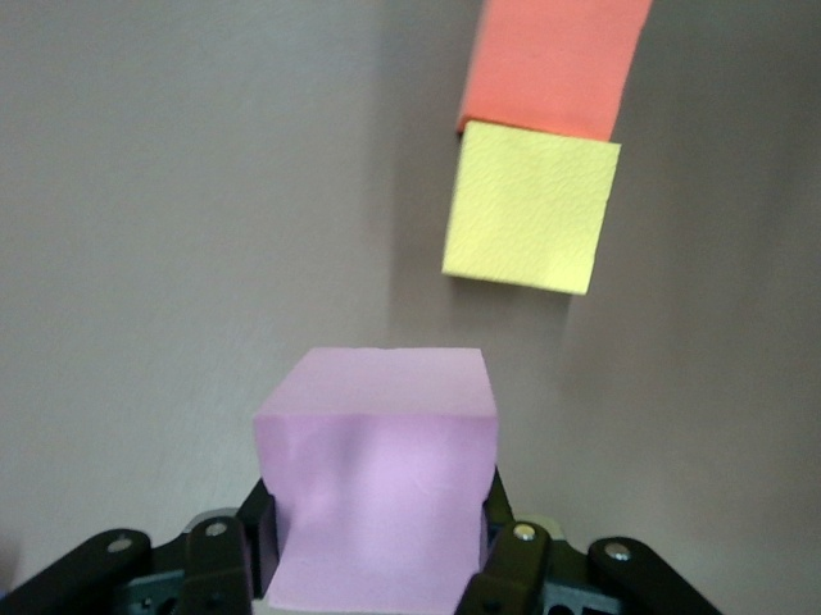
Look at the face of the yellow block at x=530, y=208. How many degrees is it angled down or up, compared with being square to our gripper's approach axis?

down by 10°

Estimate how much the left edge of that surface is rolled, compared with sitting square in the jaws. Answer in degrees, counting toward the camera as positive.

-1

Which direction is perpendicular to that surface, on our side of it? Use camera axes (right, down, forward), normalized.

[-0.02, 0.25, -0.97]

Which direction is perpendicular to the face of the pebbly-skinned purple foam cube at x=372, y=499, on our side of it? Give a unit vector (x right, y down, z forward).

[-0.02, 0.17, -0.98]

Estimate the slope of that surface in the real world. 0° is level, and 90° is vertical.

6°

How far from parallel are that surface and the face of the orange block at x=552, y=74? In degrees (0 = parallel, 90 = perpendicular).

4°

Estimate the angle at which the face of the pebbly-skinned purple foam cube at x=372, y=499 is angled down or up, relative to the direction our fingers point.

down by 5°

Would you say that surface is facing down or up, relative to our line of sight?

down

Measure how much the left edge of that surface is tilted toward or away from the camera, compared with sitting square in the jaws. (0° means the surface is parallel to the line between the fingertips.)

away by 1°

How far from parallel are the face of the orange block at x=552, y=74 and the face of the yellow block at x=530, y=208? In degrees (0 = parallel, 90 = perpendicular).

1°

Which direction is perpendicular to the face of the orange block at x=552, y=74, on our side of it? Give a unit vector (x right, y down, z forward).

[-0.03, 0.24, -0.97]

